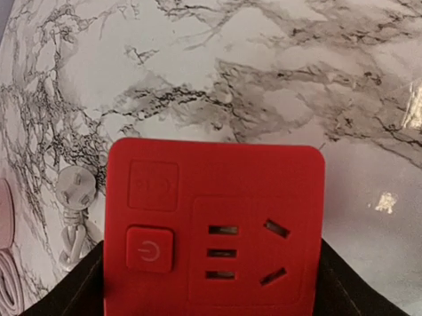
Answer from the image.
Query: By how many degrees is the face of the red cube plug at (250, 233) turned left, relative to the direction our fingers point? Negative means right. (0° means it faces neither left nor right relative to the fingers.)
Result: 4
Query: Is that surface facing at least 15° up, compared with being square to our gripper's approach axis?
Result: yes
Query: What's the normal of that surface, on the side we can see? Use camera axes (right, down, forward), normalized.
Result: x=-0.02, y=-0.03, z=-1.00
